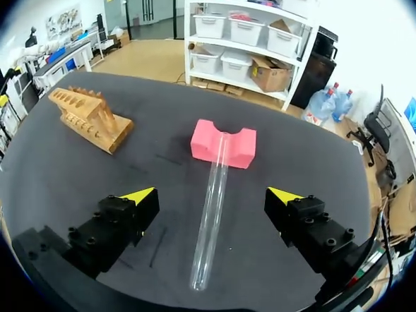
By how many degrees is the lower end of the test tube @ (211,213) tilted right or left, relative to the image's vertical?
10° left.
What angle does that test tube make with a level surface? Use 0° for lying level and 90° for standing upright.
5°.
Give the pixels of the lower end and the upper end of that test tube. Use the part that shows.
(196,290) and (225,133)
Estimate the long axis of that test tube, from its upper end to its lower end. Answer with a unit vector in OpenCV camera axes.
[-0.19, 0.88, -0.43]
